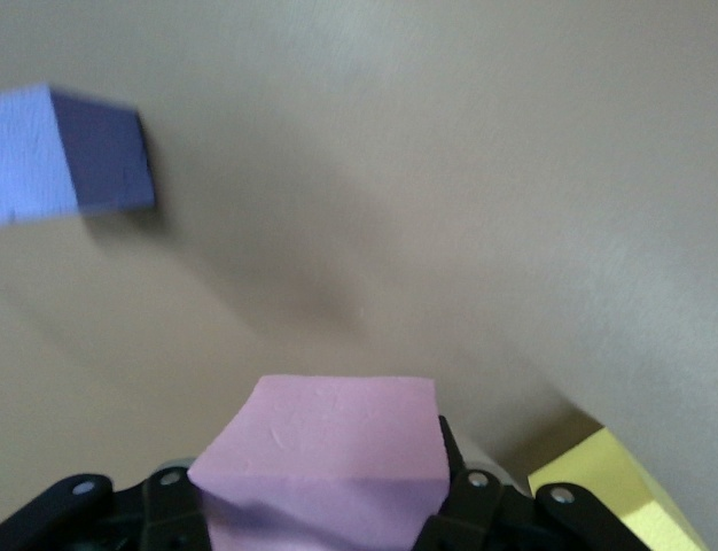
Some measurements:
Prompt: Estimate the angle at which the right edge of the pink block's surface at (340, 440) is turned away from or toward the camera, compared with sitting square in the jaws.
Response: 1° away.

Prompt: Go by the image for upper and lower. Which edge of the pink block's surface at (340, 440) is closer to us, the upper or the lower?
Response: Lower.

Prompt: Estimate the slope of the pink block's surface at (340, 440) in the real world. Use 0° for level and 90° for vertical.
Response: 88°.

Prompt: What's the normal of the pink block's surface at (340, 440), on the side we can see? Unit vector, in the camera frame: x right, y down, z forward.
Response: (0.00, -0.98, -0.20)

